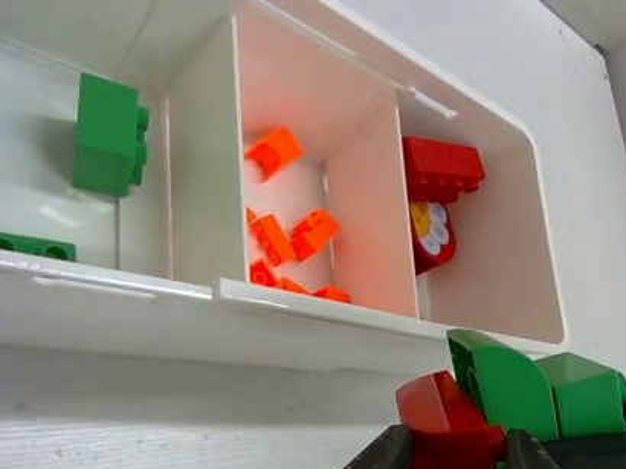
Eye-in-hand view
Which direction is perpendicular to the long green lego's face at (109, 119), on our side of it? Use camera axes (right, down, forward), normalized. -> x=0.36, y=-0.41, z=-0.84
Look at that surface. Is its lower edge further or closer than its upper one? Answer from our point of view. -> Closer.
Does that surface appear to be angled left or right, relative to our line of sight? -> Right.
